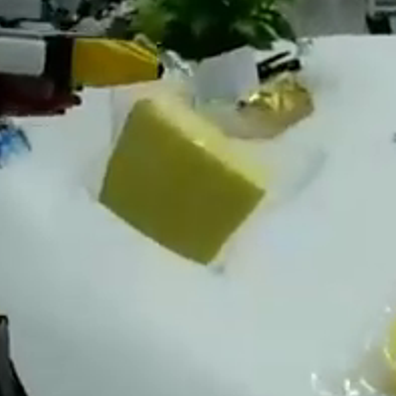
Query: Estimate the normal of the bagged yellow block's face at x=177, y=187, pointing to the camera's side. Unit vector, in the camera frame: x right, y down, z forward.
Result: [-0.30, 0.31, -0.90]
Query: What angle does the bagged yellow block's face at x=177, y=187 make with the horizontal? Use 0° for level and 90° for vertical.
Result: 74 degrees.
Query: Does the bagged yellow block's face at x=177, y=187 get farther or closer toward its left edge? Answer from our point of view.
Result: Farther.
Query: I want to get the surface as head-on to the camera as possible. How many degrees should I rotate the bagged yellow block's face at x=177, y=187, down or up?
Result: Turn it 18 degrees up.
